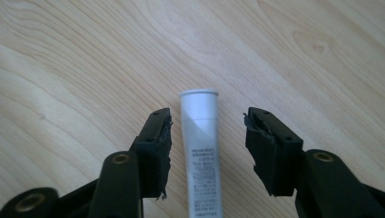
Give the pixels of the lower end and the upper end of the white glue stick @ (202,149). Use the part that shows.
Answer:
(207,217) and (197,89)
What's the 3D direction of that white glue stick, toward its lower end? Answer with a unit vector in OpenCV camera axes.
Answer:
(0.08, 0.99, -0.12)
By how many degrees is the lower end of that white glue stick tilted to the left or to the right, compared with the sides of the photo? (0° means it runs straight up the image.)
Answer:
to the right by 5°
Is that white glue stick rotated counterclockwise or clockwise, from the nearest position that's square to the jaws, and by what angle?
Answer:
counterclockwise by 5°
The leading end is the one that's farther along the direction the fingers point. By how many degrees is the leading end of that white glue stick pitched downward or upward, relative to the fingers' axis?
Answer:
upward by 65°
